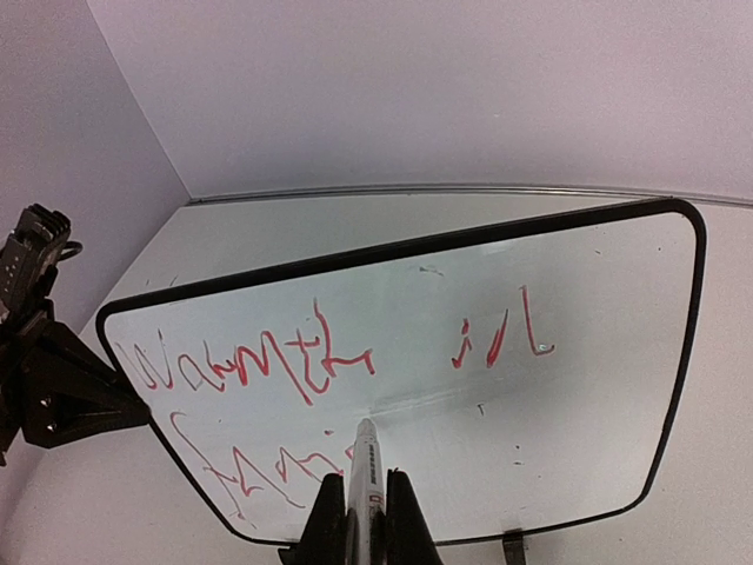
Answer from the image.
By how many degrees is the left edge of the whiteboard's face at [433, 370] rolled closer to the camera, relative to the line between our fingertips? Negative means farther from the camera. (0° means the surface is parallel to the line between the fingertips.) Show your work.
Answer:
Normal (right, down, forward): (-0.10, 0.43, -0.90)
Line between the fingertips: (1.00, -0.01, 0.02)
Result: -7
